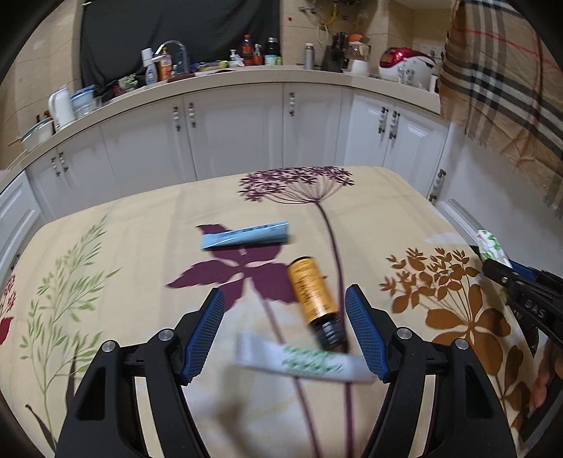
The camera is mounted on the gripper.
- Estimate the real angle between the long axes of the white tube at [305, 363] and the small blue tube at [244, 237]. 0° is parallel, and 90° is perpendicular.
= 16 degrees
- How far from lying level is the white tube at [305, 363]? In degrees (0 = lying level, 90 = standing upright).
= 6 degrees
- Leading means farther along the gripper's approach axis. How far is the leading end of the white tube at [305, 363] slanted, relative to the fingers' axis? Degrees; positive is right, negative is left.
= -74
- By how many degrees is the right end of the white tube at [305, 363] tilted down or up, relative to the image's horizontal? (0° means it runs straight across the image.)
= 9 degrees down
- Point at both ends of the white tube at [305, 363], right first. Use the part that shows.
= [376, 370] and [235, 347]
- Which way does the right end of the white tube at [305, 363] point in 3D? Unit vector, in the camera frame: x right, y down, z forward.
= (0.96, 0.09, -0.26)
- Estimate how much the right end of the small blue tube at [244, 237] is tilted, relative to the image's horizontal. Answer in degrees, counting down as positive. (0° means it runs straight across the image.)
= -6
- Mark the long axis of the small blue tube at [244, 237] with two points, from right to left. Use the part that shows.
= [289, 232] and [199, 242]
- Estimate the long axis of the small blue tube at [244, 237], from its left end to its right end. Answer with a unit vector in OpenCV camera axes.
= (0.99, -0.11, -0.06)
